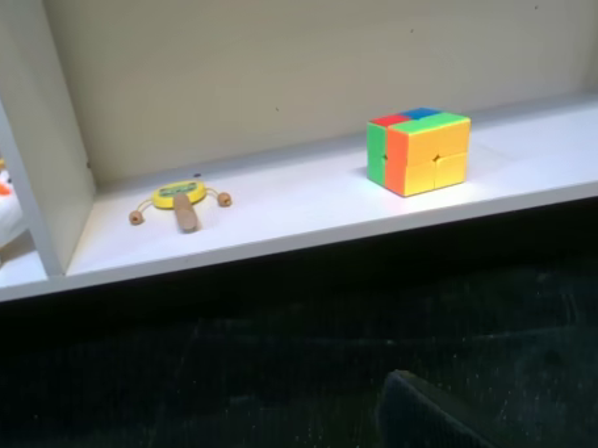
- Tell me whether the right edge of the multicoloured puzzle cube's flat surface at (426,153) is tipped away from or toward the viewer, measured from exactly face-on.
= away
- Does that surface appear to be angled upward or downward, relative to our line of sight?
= down
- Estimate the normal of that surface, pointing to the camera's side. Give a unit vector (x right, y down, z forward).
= (0.32, 0.46, -0.83)
